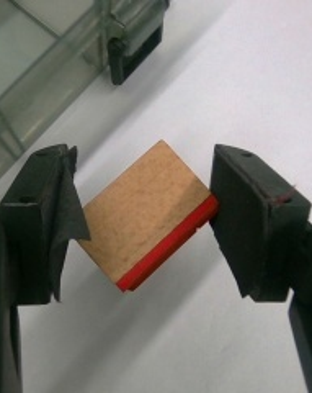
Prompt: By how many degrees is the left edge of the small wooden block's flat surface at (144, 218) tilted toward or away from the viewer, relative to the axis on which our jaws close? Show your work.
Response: Normal (right, down, forward): x=0.07, y=-0.20, z=-0.98
Line between the fingertips: x=1.00, y=0.00, z=0.09
Result: 1 degree away

